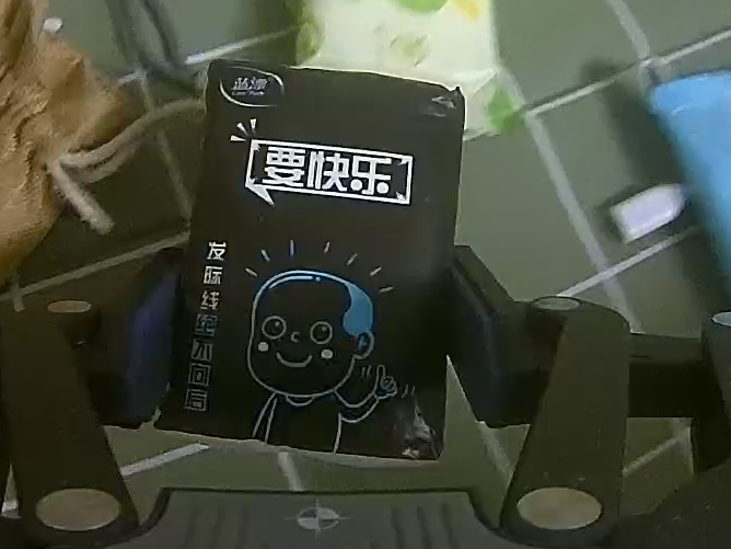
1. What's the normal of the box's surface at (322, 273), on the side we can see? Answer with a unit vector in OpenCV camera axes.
[0.08, -0.14, -0.99]
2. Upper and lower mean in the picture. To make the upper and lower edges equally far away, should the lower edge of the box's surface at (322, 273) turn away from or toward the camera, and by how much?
turn it 8° away from the camera
